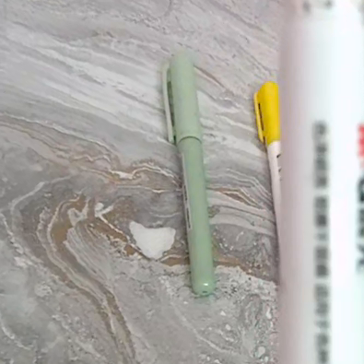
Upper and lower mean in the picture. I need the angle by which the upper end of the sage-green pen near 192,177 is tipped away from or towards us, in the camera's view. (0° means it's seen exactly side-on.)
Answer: Away from us by 39°.
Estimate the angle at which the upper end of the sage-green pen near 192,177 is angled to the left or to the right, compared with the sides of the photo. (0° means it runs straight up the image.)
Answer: To the left by 7°.
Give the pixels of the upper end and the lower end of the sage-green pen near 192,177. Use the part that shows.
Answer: 176,51 and 207,296
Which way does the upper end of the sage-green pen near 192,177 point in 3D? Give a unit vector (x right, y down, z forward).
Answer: [-0.08, -0.79, 0.61]
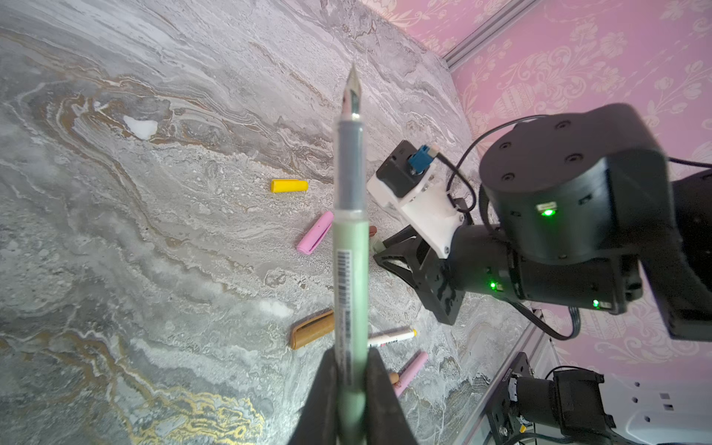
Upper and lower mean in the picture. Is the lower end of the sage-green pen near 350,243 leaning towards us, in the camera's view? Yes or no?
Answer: No.
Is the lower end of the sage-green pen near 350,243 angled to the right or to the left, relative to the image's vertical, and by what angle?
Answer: To the right by 1°.
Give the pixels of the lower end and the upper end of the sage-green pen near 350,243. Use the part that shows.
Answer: 353,444 and 348,65
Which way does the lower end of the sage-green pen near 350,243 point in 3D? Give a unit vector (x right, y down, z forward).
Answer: [0.01, 0.99, 0.13]
